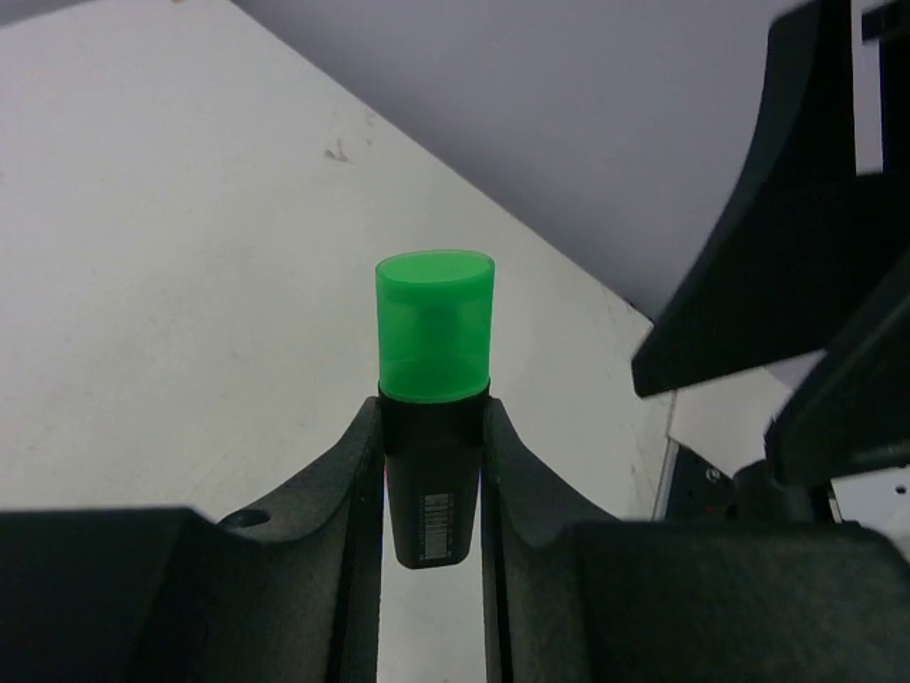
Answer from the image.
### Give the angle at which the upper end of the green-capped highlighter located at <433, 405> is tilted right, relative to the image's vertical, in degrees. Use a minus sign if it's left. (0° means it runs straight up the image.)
-1

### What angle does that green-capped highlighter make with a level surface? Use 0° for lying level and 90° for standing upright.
57 degrees.

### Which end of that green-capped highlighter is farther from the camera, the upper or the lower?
Lower.

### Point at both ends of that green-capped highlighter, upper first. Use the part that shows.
<431, 250> and <435, 568>

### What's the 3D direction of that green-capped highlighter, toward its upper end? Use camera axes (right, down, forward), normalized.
[0.01, -0.83, -0.56]

